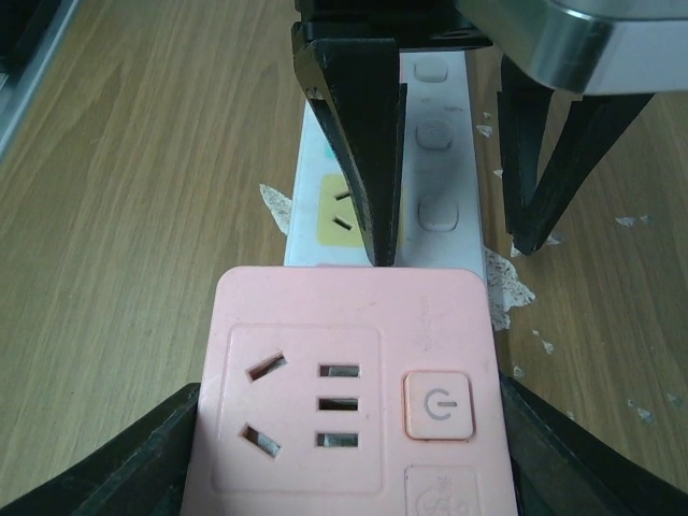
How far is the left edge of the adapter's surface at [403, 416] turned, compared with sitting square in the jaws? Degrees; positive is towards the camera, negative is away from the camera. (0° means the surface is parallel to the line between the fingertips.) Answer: 1
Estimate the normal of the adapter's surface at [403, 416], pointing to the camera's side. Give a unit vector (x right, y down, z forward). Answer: [0.00, -0.44, -0.90]
